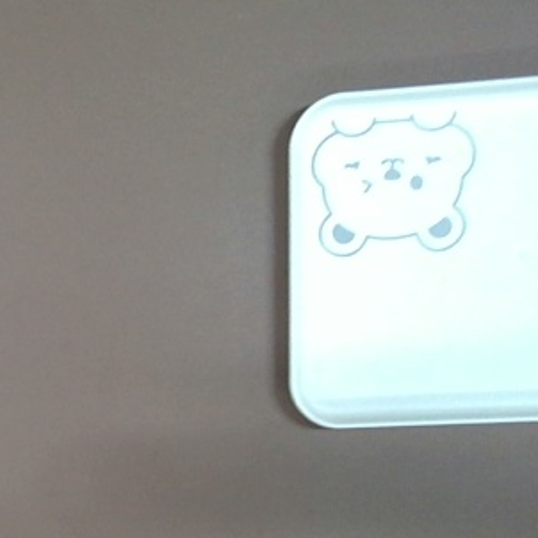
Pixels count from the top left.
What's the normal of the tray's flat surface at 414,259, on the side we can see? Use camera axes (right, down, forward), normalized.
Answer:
[0.30, -0.10, -0.95]
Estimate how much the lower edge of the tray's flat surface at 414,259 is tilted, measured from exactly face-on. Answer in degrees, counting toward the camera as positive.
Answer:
6
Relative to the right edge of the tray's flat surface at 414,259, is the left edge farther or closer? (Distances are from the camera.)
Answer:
closer
